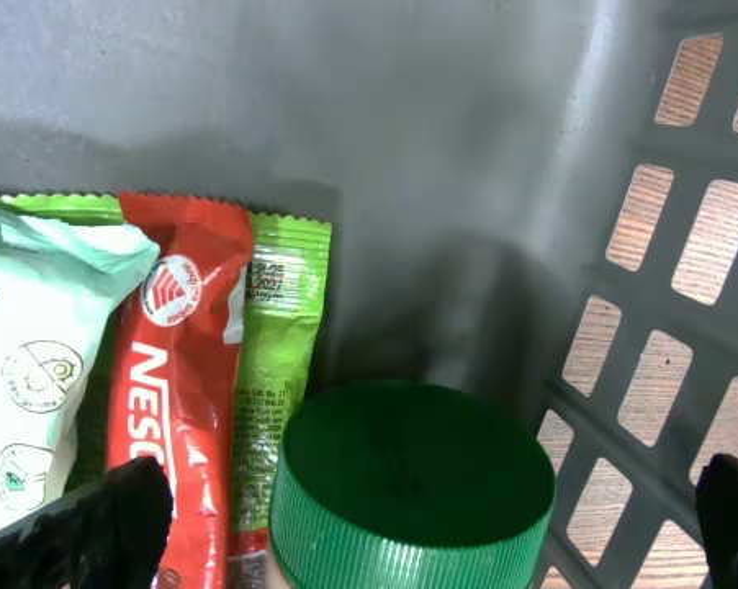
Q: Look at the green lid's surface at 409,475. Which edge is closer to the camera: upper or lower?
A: the lower edge
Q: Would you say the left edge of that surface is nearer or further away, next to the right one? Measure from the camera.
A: nearer
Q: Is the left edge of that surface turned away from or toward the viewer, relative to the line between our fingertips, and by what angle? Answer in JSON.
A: {"direction": "toward", "degrees": 9}
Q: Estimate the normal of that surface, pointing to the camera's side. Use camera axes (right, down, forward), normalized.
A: x=0.12, y=-0.91, z=-0.40
